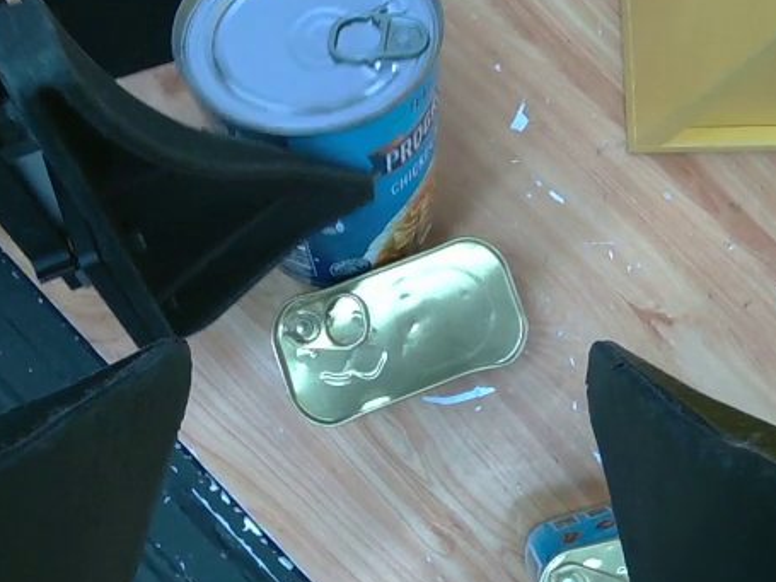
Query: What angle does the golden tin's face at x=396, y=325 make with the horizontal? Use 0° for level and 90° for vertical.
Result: 2°
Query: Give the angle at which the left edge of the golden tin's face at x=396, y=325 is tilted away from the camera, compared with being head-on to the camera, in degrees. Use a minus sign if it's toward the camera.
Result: 1
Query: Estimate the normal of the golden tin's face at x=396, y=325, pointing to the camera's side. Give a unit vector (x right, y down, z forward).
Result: [-0.04, -0.02, -1.00]
